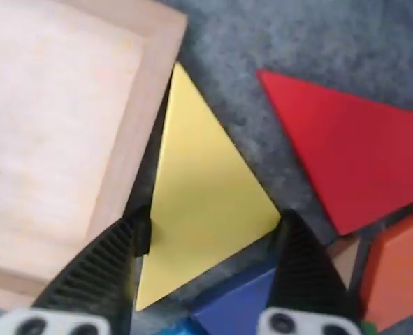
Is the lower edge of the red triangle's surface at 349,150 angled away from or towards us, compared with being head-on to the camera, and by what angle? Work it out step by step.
Normal (right, down, forward): (0.02, 0.31, -0.95)
Result: 17° away from us.

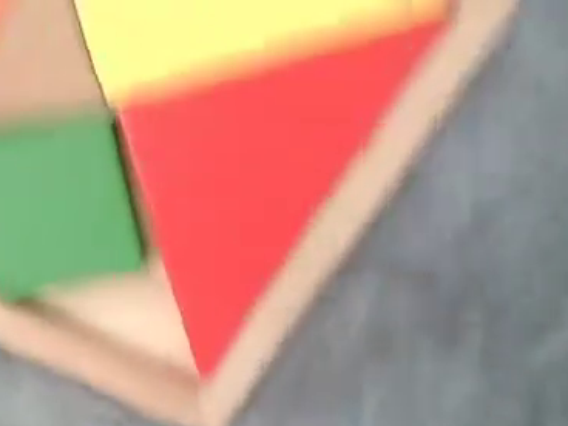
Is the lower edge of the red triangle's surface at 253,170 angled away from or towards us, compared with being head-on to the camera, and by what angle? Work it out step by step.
Normal (right, down, forward): (0.12, 0.22, -0.97)
Result: 10° away from us.

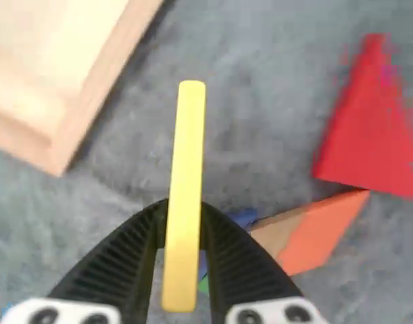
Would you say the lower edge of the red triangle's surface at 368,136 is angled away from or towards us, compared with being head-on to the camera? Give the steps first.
Normal (right, down, forward): (0.15, 0.30, -0.94)
Result: Away from us.

